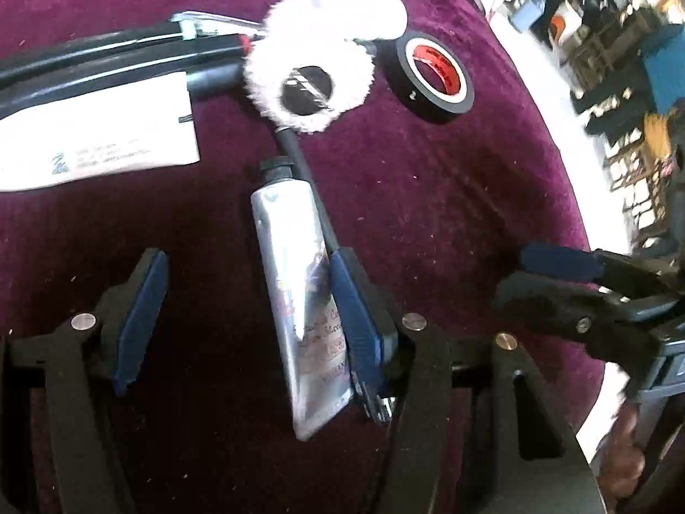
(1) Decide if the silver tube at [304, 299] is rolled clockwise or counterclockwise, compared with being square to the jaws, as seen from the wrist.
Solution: CCW.
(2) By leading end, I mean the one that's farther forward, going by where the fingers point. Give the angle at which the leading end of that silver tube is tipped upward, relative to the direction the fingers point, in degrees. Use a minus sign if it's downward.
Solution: 56
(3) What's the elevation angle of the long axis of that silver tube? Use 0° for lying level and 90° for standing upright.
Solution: 1 deg.
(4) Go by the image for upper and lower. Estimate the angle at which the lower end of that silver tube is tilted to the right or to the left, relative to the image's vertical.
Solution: Right by 11 deg.
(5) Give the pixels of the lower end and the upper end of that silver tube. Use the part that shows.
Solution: [328, 437] and [275, 160]
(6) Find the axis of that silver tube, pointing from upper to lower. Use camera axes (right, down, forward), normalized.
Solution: [0.22, 0.97, -0.01]
